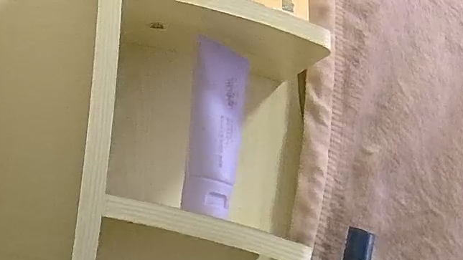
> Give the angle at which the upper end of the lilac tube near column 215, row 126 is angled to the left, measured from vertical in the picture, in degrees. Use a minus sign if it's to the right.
-6
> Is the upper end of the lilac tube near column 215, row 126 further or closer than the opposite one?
Further
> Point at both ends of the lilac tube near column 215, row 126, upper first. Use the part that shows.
column 222, row 40 and column 204, row 214
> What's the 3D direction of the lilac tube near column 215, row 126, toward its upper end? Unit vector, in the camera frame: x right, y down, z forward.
x=0.16, y=-0.95, z=0.26
